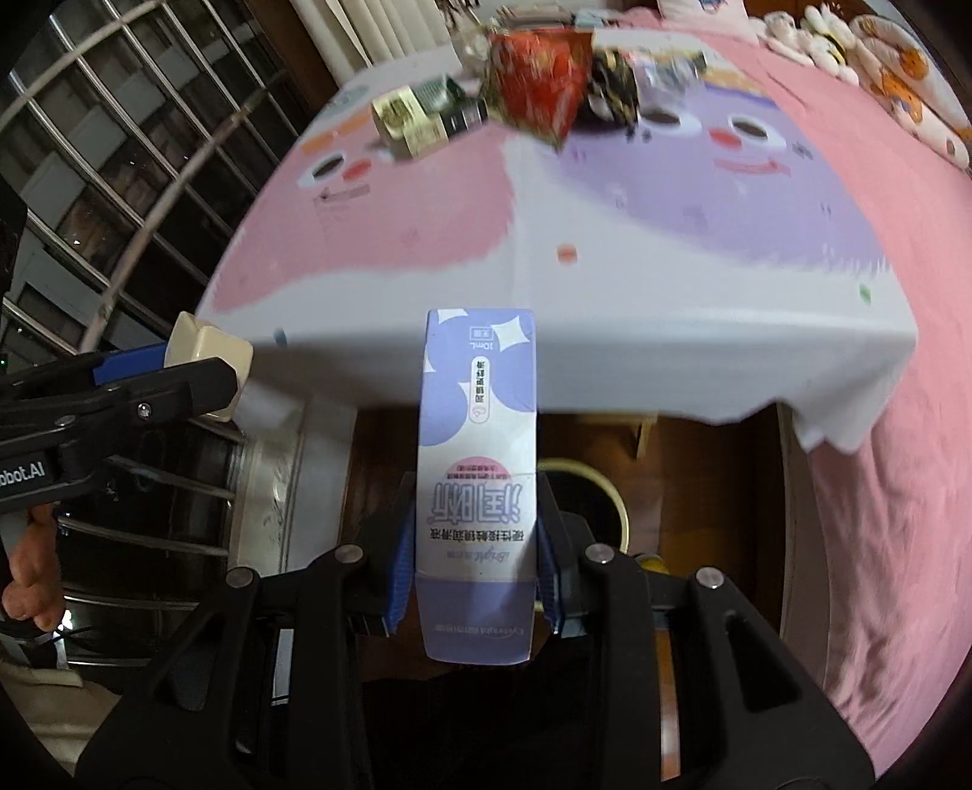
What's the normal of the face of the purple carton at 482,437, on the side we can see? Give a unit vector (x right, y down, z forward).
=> (-0.15, -0.31, -0.94)
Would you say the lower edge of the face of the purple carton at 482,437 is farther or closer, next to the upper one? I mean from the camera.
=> closer
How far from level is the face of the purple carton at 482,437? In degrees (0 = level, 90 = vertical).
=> 5°
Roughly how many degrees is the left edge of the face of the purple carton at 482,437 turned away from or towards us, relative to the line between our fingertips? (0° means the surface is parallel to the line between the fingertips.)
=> away from us by 10°
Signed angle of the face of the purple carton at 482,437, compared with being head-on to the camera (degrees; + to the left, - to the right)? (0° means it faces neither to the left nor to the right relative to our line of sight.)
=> 9
